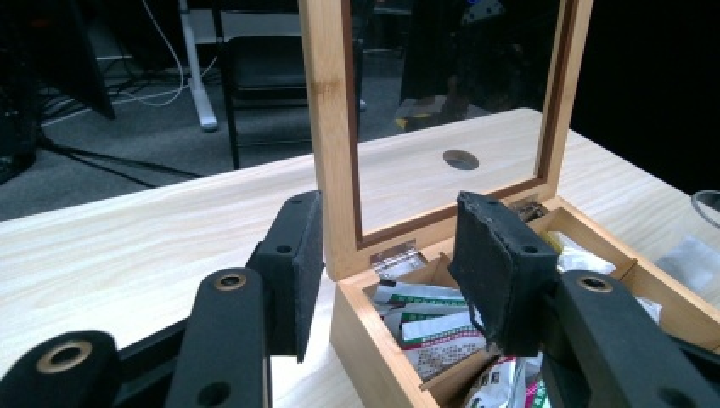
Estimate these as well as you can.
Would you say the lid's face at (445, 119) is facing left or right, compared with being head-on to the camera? Right.
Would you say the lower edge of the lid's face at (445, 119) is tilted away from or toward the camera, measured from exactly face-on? Away.
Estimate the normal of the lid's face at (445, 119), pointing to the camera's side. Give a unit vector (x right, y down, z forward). x=0.51, y=0.34, z=-0.79
